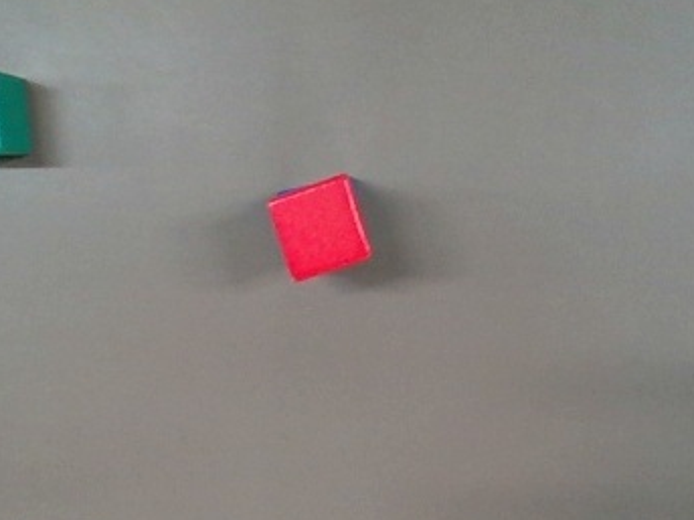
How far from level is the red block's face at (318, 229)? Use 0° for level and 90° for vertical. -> 2°.
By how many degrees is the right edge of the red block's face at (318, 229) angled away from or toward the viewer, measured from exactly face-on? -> 6° toward the viewer.
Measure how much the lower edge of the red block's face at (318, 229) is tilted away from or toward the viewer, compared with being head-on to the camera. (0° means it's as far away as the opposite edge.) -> 3° away from the viewer.
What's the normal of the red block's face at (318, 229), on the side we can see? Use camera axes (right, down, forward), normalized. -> [-0.06, 0.09, -0.99]
